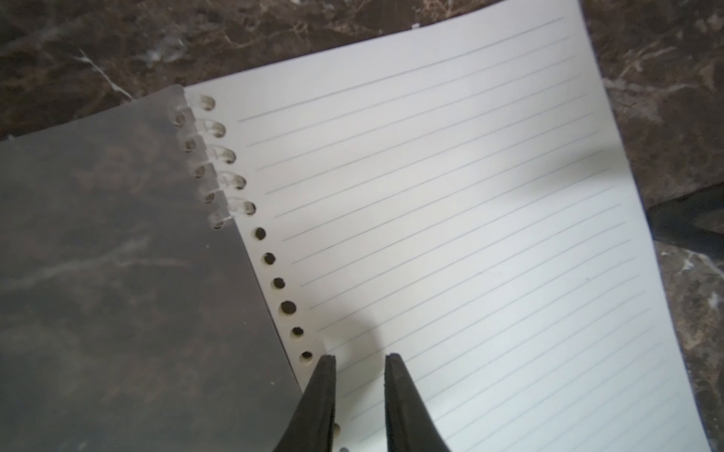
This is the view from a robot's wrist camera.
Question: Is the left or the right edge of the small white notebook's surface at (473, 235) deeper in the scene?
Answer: The right edge

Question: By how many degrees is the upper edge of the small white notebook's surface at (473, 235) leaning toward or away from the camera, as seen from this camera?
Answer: Away from the camera by 1 degree

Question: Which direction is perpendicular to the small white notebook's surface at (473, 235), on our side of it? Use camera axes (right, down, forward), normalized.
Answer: (0.17, -0.05, -0.98)

